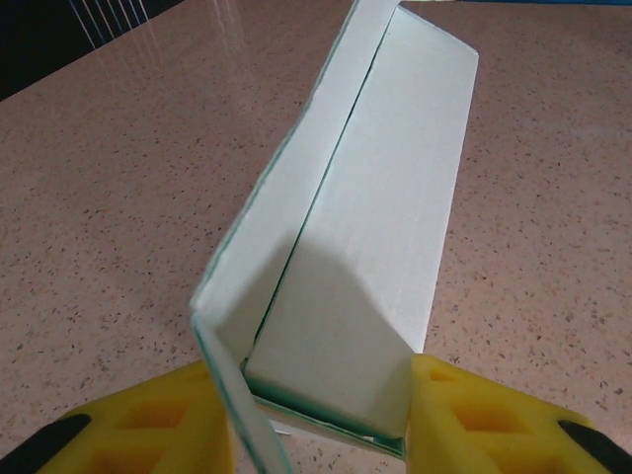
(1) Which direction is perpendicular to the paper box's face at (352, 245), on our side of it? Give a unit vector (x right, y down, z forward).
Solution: [0.34, -0.37, -0.87]
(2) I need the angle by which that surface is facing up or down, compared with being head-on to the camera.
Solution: 22° up
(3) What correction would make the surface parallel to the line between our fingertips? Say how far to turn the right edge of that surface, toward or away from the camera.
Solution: turn it 21° toward the camera
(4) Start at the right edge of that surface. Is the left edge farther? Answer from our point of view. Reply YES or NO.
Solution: NO
